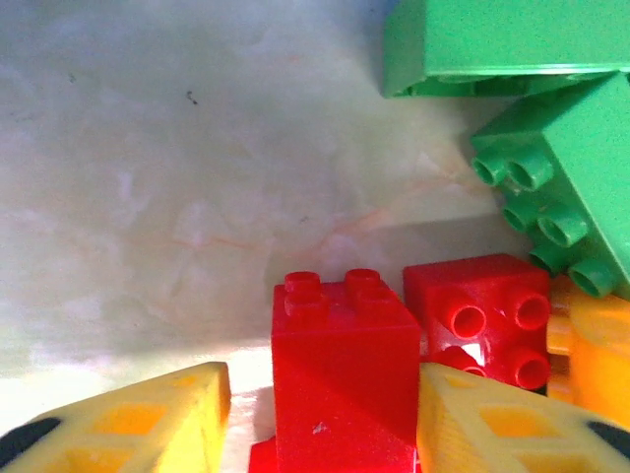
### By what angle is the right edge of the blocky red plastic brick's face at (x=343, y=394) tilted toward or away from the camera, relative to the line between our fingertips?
5° away from the camera

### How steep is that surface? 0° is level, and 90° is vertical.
1°

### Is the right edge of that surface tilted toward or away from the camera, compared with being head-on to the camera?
away from the camera

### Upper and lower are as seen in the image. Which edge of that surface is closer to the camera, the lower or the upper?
the upper edge

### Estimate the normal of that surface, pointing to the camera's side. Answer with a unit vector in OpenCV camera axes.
(0.08, 0.22, -0.97)

